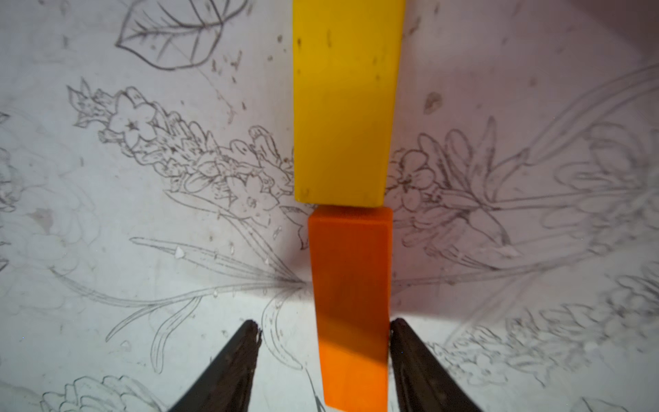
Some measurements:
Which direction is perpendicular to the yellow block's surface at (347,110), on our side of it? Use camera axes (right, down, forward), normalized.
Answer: (-0.16, 0.33, -0.93)
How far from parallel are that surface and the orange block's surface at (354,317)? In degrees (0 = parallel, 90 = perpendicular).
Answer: 2°
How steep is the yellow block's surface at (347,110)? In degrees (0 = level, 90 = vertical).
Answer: 4°
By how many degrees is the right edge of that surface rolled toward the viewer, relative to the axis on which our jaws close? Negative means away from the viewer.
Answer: 10
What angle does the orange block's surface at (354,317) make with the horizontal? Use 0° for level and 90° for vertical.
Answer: 3°
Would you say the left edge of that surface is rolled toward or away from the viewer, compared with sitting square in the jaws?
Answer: away
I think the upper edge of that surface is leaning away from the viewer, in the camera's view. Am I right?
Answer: no
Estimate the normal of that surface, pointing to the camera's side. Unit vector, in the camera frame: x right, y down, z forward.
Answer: (-0.14, 0.34, -0.93)
